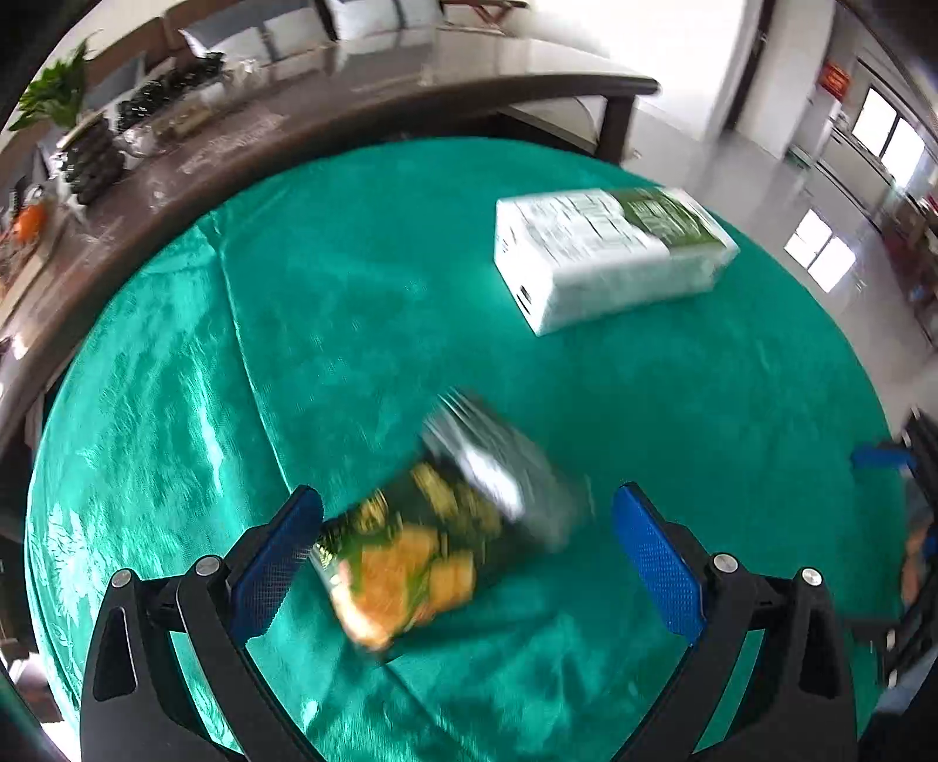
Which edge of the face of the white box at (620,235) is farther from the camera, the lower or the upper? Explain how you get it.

Normal (right, down, forward): [0.01, -0.42, -0.91]
Result: upper

